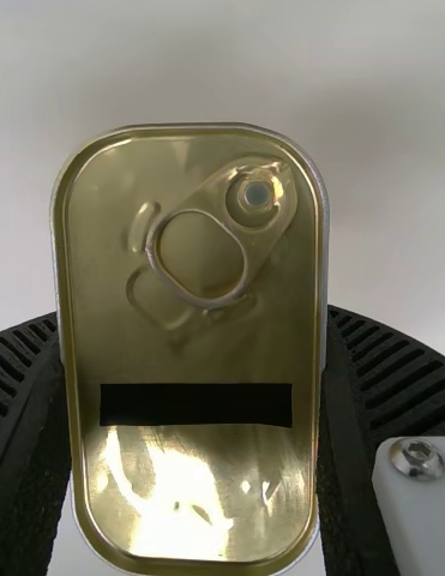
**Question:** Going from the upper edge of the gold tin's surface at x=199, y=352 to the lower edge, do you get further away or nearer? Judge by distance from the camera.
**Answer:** Further away.

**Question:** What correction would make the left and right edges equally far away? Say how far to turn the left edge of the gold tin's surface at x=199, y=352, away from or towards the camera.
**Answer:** Turn it towards the camera by 6°.

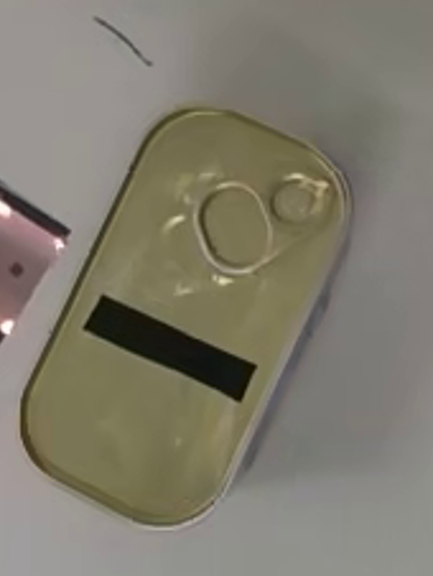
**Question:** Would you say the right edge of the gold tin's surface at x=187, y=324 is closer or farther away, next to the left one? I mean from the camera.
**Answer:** Closer.

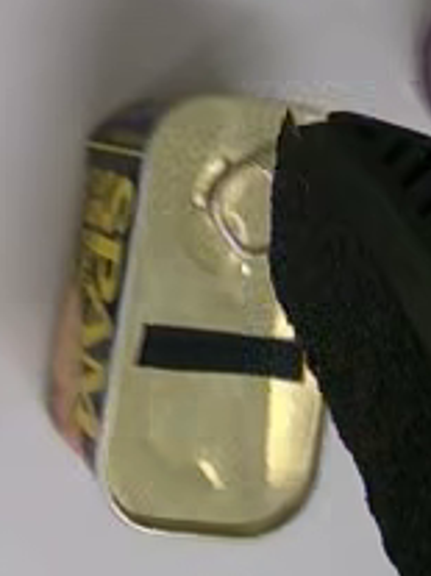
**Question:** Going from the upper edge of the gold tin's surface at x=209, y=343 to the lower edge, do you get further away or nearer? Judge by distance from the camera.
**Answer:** Further away.

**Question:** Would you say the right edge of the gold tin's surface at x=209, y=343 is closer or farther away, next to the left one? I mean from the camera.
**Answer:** Farther away.

